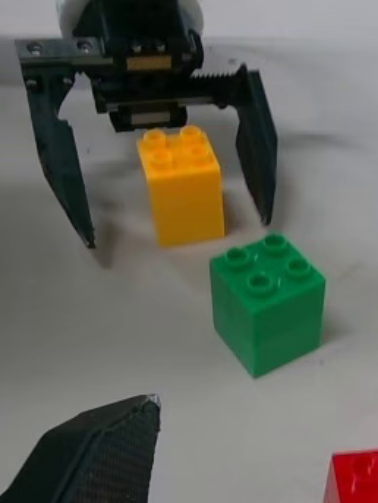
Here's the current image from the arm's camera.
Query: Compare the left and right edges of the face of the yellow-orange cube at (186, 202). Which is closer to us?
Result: Left.
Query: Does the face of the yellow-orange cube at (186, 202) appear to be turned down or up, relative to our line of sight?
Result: Down.
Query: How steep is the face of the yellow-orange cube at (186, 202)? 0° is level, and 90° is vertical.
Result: 90°.
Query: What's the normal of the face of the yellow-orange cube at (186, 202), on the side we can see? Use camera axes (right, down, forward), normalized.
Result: x=0.22, y=0.62, z=-0.75
